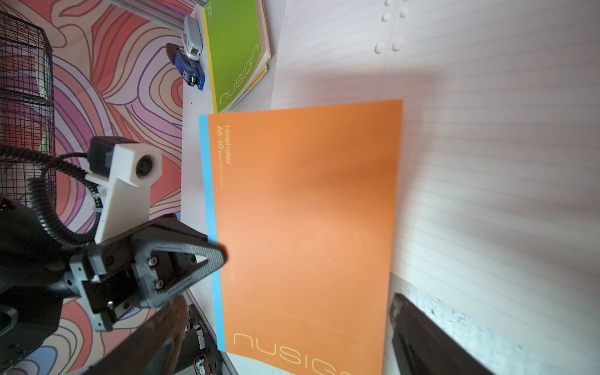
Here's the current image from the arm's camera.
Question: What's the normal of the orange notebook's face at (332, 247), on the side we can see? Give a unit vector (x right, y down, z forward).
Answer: x=-0.28, y=0.11, z=-0.95

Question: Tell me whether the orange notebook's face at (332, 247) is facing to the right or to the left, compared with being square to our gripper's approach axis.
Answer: left

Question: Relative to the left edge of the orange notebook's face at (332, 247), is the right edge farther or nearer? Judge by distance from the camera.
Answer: nearer

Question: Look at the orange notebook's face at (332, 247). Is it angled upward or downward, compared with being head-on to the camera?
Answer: down

